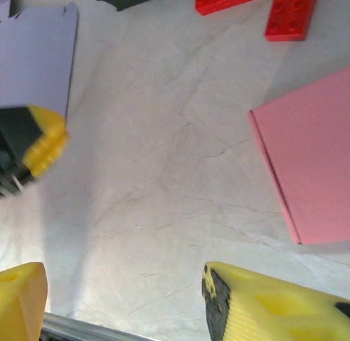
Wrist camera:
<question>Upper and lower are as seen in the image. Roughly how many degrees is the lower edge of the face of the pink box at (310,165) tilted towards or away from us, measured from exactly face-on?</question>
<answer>away by 6 deg</answer>
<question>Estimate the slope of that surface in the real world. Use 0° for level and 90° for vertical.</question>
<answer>3 deg</answer>
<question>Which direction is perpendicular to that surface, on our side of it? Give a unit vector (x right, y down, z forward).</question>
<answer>[-0.49, 0.11, -0.86]</answer>
